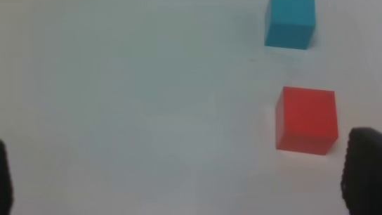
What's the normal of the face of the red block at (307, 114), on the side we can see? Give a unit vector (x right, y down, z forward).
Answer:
x=0.04, y=-0.44, z=-0.90
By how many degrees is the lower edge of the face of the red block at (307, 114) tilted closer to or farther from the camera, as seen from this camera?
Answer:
26° closer.
